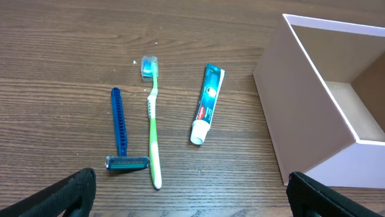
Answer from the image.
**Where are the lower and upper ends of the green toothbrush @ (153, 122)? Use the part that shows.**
(155, 190) and (150, 56)

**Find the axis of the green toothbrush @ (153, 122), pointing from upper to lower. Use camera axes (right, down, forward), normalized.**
(0.15, 0.80, -0.58)

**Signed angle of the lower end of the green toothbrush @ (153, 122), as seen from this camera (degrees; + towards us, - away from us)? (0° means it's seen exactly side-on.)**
37

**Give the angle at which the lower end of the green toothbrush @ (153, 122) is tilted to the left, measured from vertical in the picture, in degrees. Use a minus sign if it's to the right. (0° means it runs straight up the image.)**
-2

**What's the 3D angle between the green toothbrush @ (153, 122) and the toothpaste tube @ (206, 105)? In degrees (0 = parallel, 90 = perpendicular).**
23 degrees.

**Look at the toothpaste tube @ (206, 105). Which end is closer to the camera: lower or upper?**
Lower.

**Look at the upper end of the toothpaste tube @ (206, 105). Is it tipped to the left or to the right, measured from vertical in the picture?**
Right.

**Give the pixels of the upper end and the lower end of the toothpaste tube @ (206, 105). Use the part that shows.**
(216, 65) and (196, 144)

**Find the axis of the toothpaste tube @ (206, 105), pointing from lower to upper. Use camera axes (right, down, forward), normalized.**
(0.23, -0.72, 0.66)

